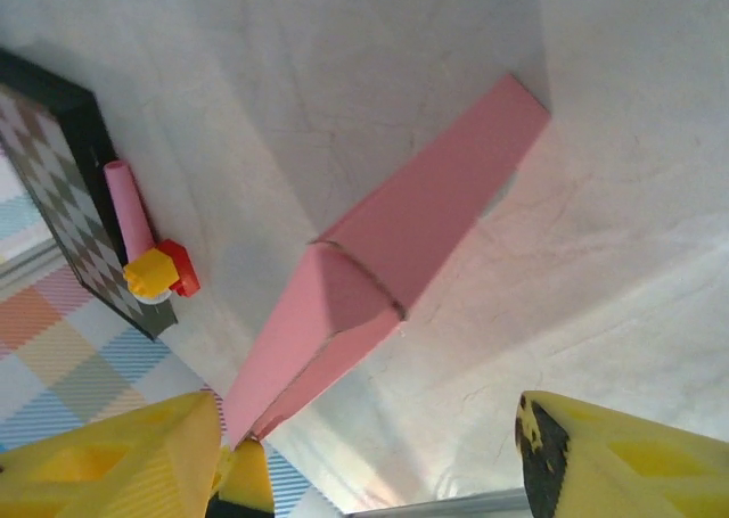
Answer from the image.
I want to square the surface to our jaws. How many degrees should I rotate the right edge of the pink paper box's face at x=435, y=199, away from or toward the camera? turn it toward the camera by 24 deg
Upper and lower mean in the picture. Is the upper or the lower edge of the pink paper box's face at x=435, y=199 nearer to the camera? lower
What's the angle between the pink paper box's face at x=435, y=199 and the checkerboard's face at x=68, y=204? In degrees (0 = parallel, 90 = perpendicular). 89 deg
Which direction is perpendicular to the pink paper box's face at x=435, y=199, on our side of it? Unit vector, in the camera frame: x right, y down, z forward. [0.40, -0.44, -0.80]
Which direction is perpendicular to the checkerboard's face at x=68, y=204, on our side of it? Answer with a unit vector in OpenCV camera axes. [-0.55, 0.57, -0.61]
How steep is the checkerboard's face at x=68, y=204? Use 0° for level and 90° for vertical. 0 deg
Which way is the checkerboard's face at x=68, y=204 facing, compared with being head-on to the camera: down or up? down
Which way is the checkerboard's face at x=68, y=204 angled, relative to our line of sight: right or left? left
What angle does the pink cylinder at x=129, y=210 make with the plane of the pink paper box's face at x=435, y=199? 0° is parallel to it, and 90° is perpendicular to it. 57 deg
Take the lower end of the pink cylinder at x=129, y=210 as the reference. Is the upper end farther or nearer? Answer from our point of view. nearer
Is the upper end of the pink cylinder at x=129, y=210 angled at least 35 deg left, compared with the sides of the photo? nope
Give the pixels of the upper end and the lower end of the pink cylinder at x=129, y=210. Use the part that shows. x=113, y=161 and x=144, y=258
